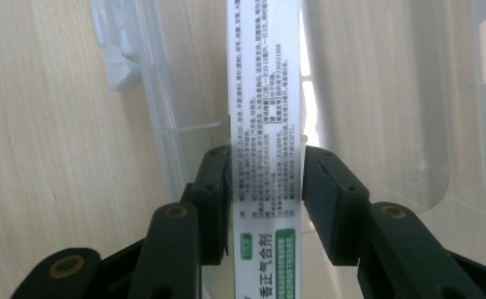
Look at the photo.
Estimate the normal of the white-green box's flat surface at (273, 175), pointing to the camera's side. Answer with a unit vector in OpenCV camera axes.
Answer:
x=0.02, y=0.08, z=-1.00
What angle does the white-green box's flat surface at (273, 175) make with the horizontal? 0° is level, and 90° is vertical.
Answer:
4°
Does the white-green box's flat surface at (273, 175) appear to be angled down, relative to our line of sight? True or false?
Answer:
True
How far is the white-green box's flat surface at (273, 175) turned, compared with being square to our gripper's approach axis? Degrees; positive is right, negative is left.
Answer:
1
